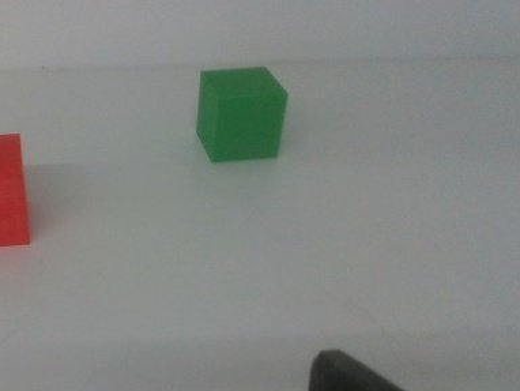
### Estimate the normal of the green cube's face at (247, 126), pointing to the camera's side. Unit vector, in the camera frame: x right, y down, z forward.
x=0.29, y=0.48, z=-0.83

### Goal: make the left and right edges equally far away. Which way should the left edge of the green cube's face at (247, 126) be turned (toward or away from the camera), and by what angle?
Turn it away from the camera by 17°

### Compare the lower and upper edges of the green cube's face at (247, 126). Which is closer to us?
Upper

